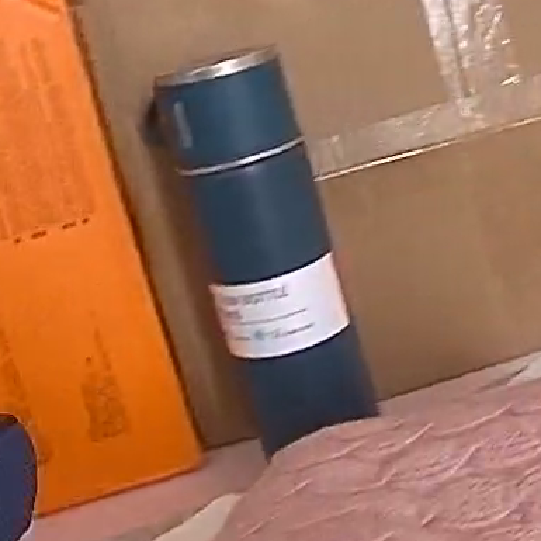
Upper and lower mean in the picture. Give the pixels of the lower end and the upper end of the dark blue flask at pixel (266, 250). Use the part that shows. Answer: (317, 439) and (218, 60)
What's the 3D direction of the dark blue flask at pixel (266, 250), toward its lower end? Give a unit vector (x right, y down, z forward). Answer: [0.24, 0.93, 0.27]
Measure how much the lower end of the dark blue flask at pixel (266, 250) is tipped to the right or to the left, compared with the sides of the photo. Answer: Right by 15 degrees.
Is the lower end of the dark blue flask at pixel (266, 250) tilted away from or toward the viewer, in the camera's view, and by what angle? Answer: Away by 15 degrees.
